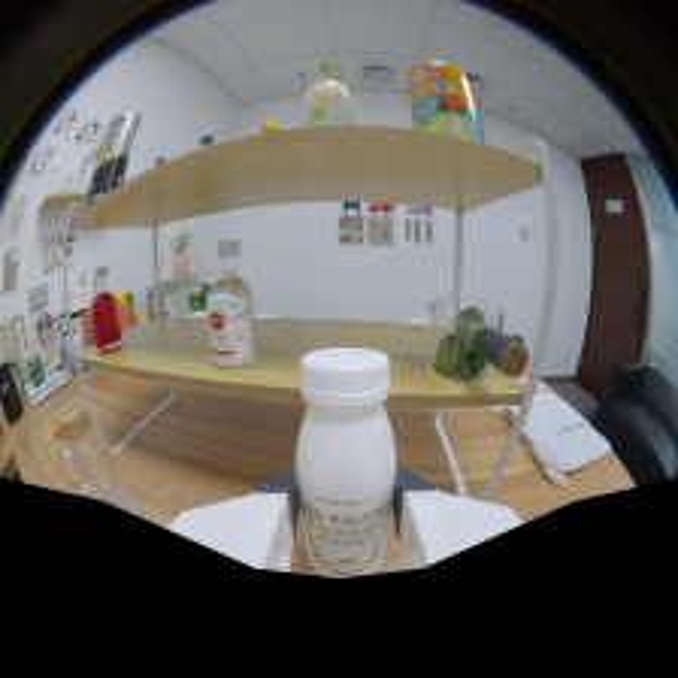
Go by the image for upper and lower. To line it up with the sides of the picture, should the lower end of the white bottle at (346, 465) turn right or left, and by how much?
turn it 3 deg left

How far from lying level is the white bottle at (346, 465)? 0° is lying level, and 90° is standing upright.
77 deg

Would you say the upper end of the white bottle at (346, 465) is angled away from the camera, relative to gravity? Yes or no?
yes

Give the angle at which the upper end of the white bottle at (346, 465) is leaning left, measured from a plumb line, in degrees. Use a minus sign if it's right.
5

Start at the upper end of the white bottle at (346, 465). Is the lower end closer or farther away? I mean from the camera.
farther away

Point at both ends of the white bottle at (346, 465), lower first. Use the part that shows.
(351, 576) and (340, 348)

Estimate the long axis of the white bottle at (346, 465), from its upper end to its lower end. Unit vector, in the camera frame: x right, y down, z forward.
x=0.05, y=0.99, z=0.10

